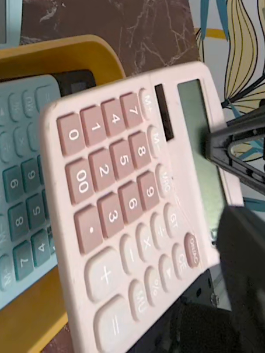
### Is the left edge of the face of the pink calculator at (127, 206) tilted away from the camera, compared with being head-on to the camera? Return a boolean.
False

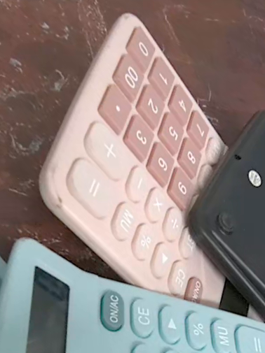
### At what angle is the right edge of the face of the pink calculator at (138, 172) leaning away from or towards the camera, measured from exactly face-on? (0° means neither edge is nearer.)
Away by 49°.

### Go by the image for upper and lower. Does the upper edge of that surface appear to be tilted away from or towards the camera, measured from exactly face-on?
Away.

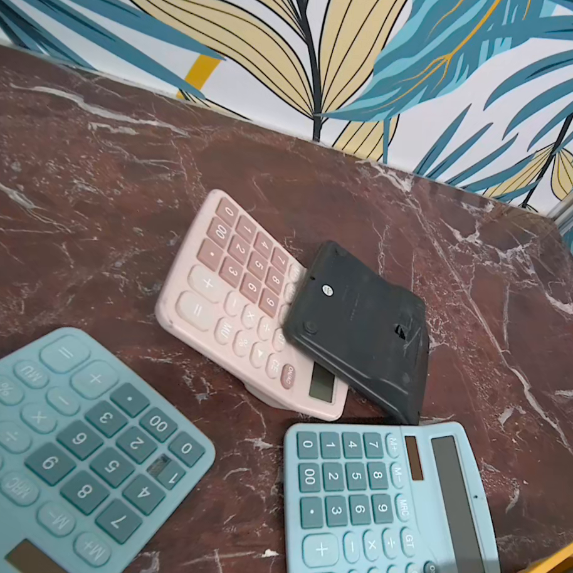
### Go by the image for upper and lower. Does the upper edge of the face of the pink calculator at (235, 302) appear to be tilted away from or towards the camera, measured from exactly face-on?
Away.

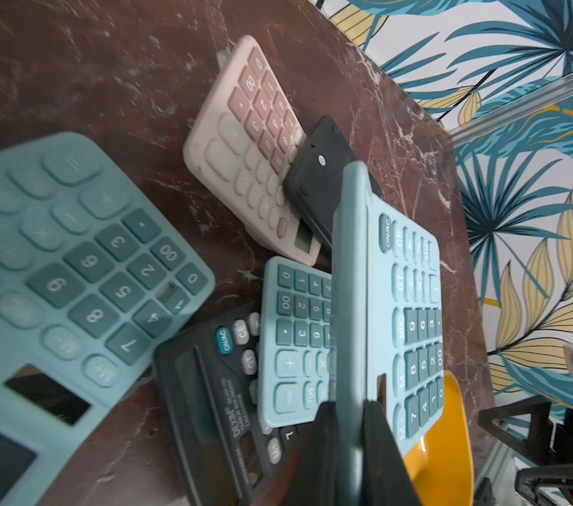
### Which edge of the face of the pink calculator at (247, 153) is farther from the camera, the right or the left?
Right.

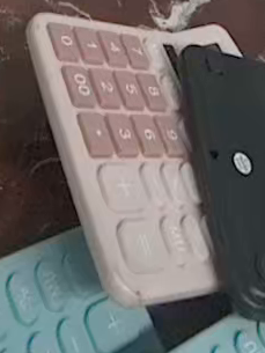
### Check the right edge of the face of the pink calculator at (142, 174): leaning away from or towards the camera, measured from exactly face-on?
Away.

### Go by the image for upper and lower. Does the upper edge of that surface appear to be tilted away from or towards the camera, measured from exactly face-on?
Away.

